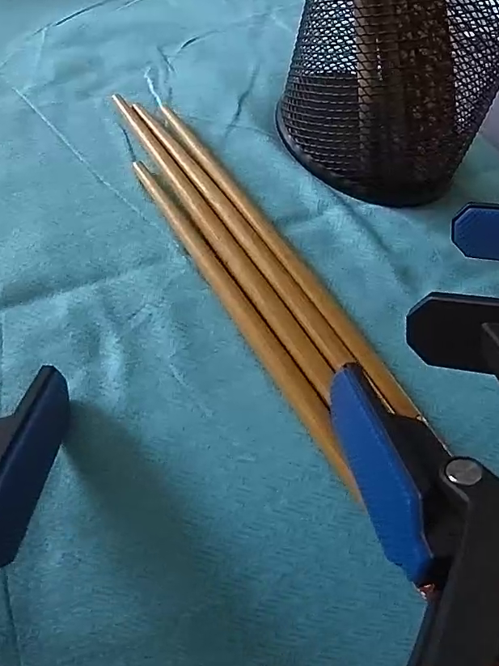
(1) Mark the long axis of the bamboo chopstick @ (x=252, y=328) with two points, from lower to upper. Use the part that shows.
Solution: (x=366, y=494) and (x=137, y=160)
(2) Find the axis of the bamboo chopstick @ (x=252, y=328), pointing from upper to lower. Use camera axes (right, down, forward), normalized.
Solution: x=0.53, y=0.78, z=-0.35
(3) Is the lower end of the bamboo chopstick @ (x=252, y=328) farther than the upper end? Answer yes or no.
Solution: no
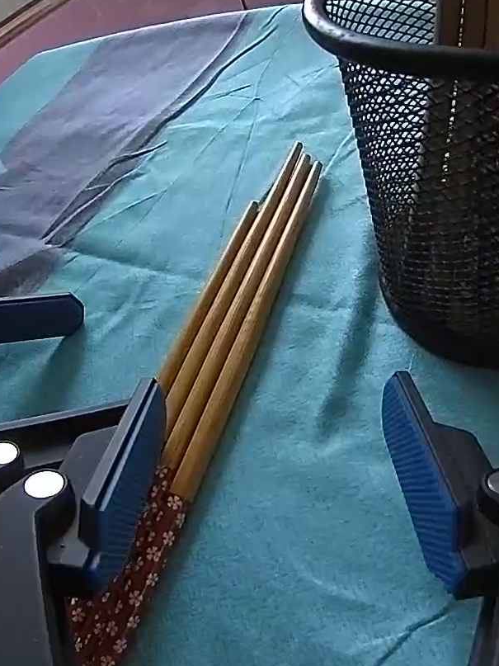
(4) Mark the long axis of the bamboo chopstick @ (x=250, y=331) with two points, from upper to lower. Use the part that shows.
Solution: (x=319, y=163) and (x=181, y=498)
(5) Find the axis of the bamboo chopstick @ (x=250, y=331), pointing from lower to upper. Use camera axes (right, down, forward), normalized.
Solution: x=0.34, y=-0.82, z=0.45
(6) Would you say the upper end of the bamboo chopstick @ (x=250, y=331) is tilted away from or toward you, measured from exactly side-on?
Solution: away from me
